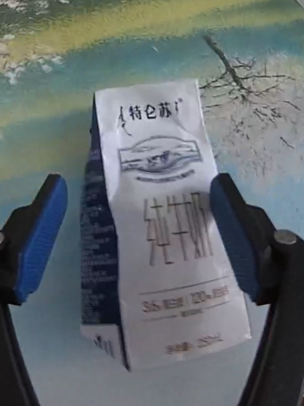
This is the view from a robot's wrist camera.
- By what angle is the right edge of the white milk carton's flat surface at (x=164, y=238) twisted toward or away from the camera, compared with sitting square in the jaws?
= 1° toward
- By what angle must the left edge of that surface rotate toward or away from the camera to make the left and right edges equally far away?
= turn it 5° away from the camera
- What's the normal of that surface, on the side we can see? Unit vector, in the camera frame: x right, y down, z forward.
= x=0.04, y=-0.23, z=-0.97
